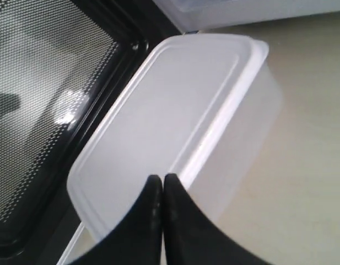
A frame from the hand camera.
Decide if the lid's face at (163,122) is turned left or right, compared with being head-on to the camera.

Left

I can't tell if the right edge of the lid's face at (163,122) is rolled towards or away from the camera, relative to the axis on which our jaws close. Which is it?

Towards the camera

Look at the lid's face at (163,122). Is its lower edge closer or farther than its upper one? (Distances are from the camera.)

Closer

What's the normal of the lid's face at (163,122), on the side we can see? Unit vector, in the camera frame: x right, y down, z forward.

[-0.59, -0.49, -0.63]

